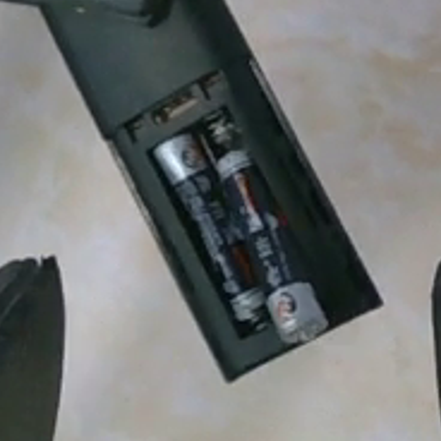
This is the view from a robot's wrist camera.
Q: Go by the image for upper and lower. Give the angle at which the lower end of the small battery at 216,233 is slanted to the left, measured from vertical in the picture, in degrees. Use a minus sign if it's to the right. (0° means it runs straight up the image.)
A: -24
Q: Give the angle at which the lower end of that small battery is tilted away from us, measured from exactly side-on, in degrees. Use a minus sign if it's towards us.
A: -7
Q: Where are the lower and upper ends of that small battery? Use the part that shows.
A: 260,330 and 173,137
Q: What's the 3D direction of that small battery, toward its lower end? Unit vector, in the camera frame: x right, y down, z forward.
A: x=0.41, y=0.90, z=-0.14
